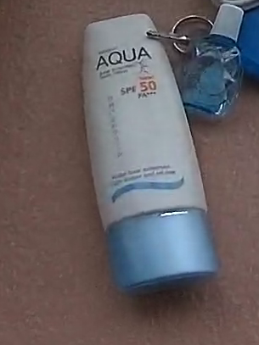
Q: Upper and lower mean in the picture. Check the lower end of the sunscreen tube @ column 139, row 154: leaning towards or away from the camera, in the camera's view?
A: Towards the camera
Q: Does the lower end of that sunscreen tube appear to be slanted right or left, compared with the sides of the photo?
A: Right
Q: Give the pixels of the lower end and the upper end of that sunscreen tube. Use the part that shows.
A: column 173, row 286 and column 110, row 19
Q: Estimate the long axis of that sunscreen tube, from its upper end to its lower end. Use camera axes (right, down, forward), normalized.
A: (0.19, 0.89, -0.41)
